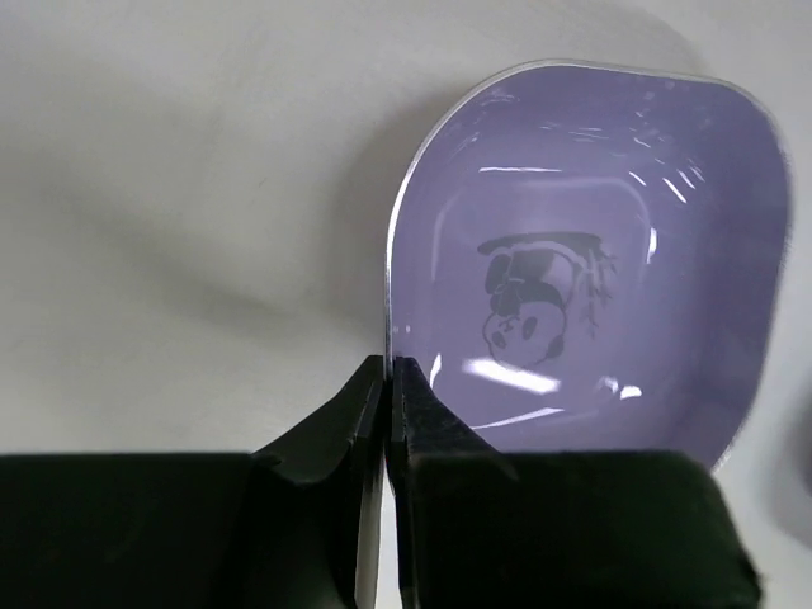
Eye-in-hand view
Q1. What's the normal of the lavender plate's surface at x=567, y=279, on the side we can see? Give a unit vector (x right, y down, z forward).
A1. [0.19, 0.24, -0.95]

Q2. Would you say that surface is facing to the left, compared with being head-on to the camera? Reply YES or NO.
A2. NO

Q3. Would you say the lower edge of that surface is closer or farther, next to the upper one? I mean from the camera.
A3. farther

